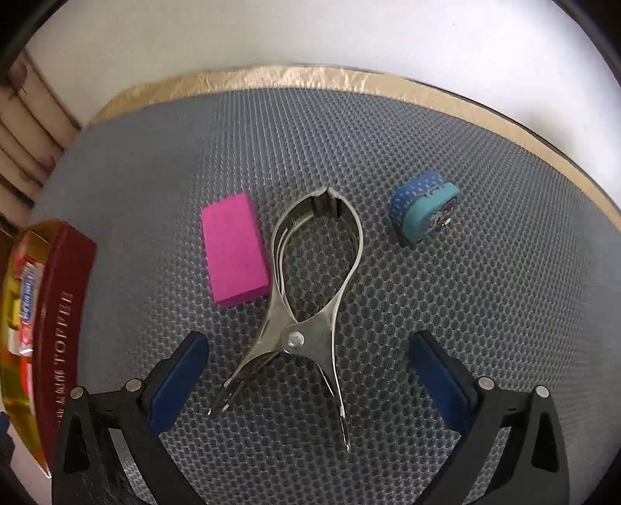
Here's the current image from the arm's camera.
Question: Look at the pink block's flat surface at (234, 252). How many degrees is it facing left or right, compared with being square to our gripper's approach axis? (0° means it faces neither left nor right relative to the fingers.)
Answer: Left by 6°

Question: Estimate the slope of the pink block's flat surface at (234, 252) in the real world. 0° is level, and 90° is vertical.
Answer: 2°

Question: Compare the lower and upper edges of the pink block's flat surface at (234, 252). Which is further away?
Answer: Upper

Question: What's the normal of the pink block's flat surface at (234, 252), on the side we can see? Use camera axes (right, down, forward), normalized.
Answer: x=-0.06, y=-0.40, z=-0.92

